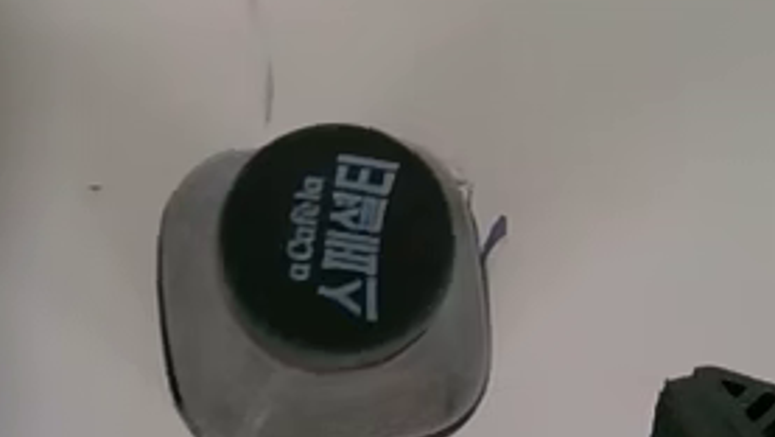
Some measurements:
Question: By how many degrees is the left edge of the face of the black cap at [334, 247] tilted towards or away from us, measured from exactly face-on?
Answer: towards us by 4 degrees

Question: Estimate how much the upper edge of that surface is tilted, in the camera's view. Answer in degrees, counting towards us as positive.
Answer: -14

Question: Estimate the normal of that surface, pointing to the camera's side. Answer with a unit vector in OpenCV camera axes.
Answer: (0.11, -0.27, -0.96)

